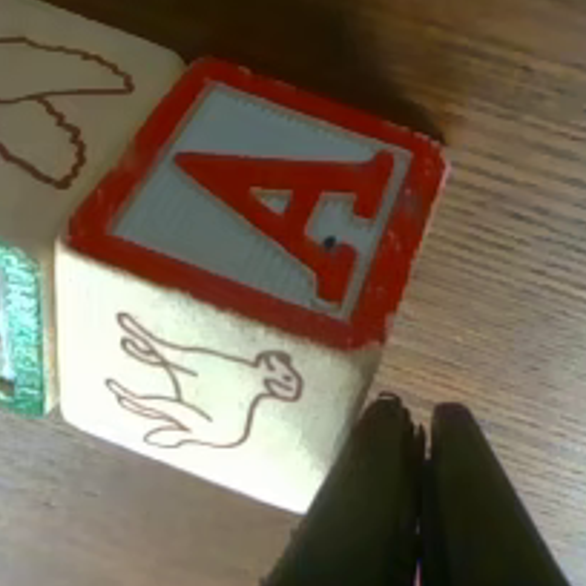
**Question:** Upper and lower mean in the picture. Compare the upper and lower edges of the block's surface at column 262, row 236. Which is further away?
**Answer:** The upper edge.

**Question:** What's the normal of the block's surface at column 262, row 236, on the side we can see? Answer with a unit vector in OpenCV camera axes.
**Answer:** (0.09, -0.53, -0.85)

